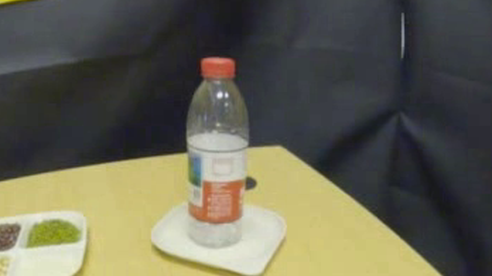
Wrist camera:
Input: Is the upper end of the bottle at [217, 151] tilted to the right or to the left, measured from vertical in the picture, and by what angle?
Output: to the right by 1°
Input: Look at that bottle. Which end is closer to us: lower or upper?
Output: the upper end
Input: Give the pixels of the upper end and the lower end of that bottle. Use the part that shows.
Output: [217, 57] and [213, 247]
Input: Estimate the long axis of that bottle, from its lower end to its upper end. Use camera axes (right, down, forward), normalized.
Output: [0.06, -0.99, -0.16]
